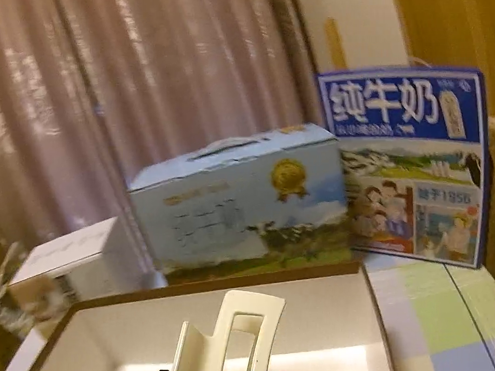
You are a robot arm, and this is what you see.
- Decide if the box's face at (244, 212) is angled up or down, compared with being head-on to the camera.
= down
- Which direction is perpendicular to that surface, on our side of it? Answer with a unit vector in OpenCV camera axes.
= x=0.08, y=0.31, z=-0.95
